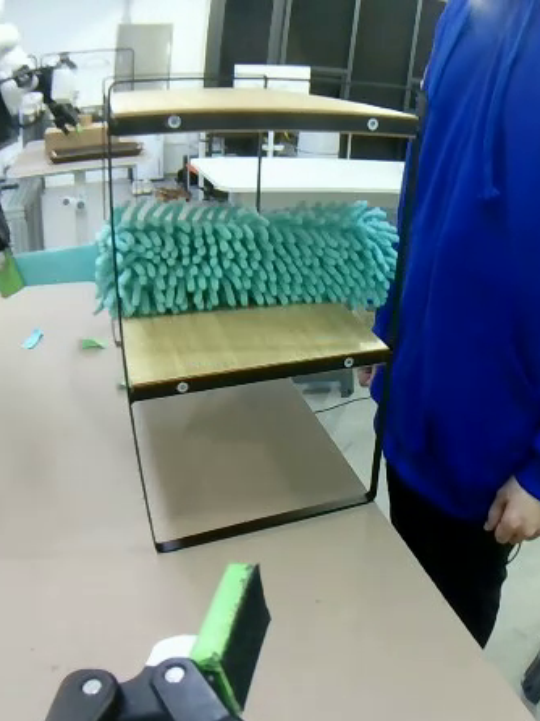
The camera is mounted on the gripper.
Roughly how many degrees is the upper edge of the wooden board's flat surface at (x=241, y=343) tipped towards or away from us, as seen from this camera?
Away by 63 degrees.
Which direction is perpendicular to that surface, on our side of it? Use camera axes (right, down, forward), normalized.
[0.01, -0.88, -0.47]
